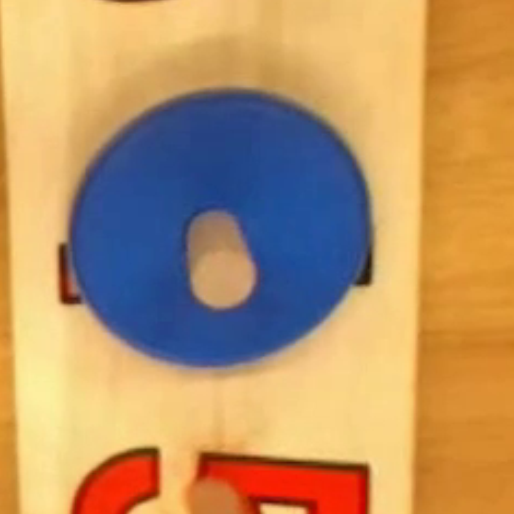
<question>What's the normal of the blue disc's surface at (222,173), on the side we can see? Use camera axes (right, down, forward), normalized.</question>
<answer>[0.05, 0.20, -0.98]</answer>
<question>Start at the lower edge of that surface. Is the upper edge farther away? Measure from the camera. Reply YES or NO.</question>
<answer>NO</answer>
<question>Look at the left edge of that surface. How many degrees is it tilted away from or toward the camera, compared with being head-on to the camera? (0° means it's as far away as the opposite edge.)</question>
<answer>2 degrees toward the camera.</answer>
